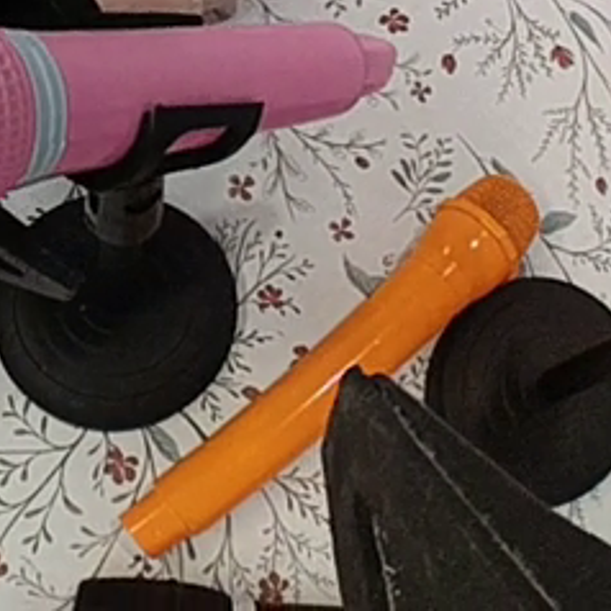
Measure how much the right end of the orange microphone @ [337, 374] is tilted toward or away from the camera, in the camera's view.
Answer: away by 15°
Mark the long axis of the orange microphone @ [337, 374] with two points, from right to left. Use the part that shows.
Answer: [523, 189] and [133, 538]
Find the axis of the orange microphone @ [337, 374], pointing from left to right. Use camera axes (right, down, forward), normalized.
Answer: x=0.73, y=-0.63, z=0.26
